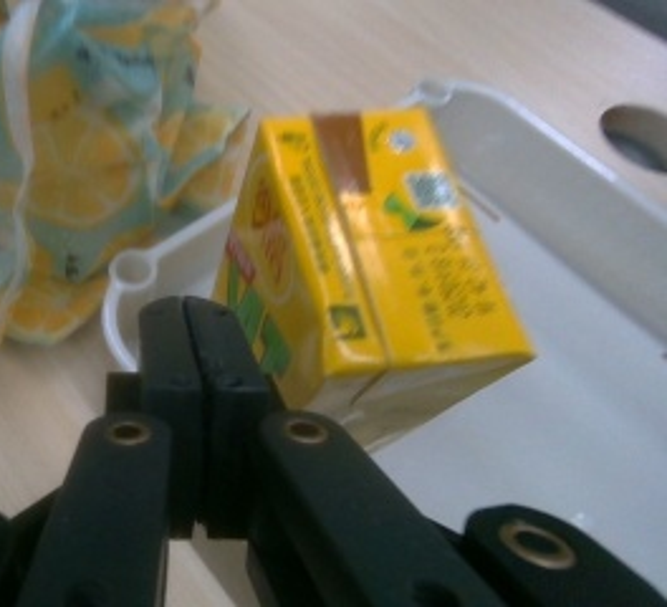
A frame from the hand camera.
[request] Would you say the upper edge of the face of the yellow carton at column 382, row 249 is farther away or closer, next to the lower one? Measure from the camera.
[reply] farther away
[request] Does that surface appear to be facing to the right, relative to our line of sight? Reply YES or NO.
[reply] YES
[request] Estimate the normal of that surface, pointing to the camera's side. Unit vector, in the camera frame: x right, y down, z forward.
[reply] x=0.29, y=-0.44, z=-0.85
